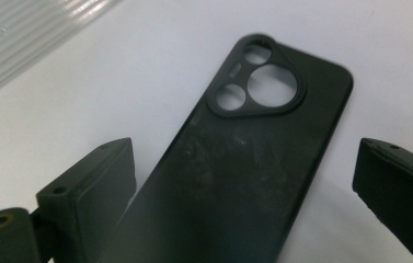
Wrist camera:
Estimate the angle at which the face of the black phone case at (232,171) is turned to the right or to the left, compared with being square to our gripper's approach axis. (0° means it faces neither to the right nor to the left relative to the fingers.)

8° to the left

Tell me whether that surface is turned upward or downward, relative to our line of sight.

Upward

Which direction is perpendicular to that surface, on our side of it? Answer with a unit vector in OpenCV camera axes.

(-0.17, -0.35, -0.92)

